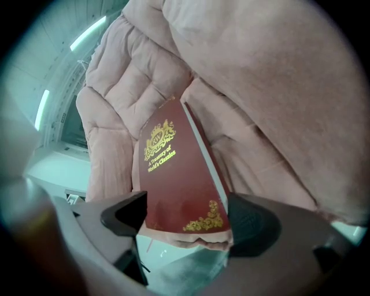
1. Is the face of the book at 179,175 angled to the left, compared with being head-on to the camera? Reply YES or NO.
YES
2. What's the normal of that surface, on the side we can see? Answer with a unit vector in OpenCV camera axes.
[-0.61, -0.26, -0.75]
